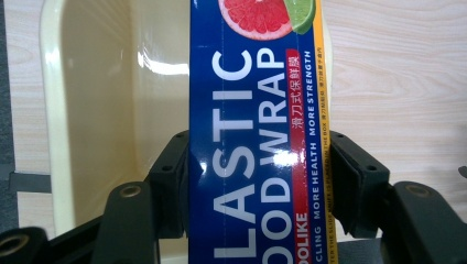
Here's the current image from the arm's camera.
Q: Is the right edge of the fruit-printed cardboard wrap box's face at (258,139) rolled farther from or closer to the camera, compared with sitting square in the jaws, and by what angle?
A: 3 degrees farther from the camera
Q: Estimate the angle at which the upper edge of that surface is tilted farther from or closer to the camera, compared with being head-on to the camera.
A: 5 degrees farther from the camera
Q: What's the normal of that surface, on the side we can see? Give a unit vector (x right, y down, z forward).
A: [0.05, -0.11, -0.99]
